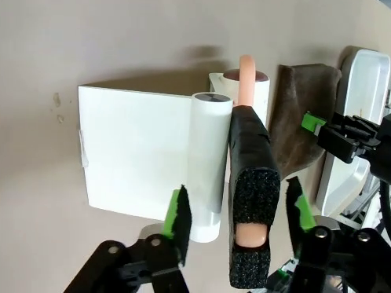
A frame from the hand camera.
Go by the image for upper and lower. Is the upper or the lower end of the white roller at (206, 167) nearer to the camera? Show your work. Ends: lower (205, 242); upper (207, 92)
Axis, upper to lower (right, down, forward): (0.00, 0.93, 0.38)
Result: upper
